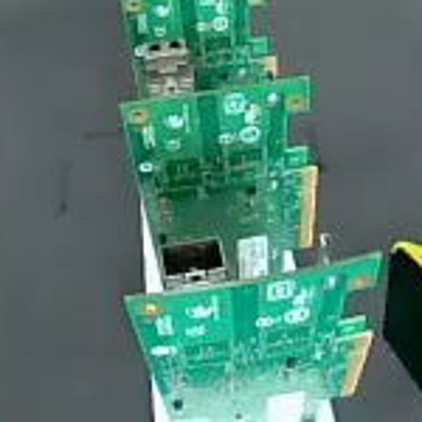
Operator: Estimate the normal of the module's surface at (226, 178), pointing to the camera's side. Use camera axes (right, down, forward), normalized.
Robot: x=0.13, y=0.74, z=-0.66
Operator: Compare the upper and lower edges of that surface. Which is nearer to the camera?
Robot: Upper
